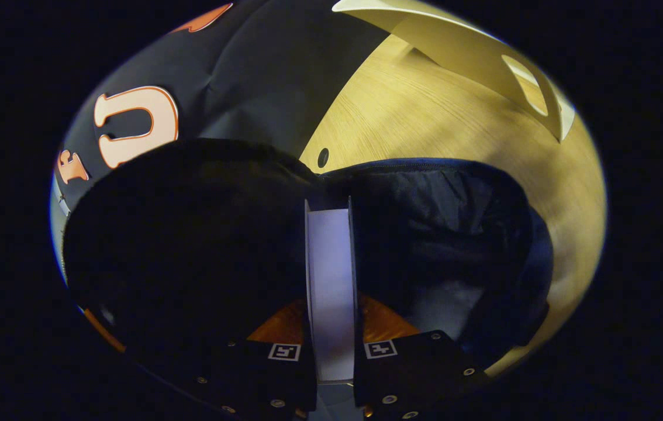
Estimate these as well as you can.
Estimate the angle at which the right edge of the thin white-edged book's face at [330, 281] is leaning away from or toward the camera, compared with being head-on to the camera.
0°

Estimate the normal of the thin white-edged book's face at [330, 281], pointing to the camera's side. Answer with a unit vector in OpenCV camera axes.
x=0.01, y=-0.35, z=-0.94

